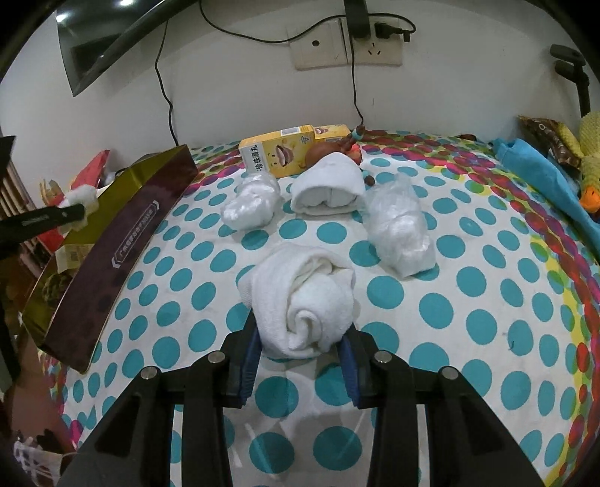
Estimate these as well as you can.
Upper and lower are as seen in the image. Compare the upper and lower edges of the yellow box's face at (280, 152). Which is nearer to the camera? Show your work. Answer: Normal (right, down, forward): [0.07, 0.67, -0.74]
Result: upper
